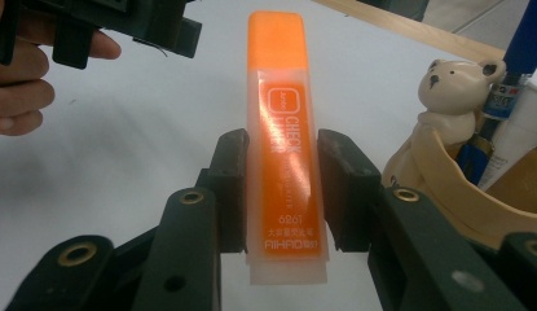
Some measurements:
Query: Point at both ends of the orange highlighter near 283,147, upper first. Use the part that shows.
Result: 277,9 and 290,283
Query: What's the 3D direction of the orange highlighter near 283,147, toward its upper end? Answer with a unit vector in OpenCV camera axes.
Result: x=-0.03, y=-0.95, z=0.30
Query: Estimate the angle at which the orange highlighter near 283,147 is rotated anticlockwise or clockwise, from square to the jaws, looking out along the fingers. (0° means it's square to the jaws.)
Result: 2° anticlockwise.
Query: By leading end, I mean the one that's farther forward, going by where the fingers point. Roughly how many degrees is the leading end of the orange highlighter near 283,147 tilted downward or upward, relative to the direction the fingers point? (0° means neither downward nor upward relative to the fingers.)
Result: 55° up.
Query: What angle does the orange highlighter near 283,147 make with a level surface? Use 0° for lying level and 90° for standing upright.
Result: 24°.
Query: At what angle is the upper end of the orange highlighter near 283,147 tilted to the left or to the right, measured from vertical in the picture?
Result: 3° left.
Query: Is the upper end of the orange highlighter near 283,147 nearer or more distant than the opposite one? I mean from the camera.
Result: More distant.
